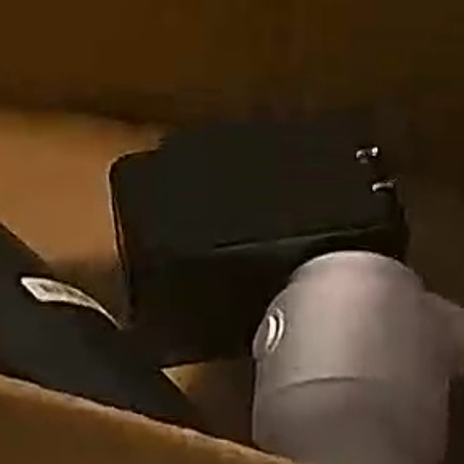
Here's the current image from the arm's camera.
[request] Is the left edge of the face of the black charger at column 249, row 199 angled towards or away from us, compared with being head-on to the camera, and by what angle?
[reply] 1° towards
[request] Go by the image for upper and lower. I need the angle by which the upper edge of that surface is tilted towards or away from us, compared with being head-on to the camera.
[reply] 45° away
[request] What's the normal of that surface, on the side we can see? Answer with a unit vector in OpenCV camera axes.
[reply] (0.00, -0.68, -0.73)
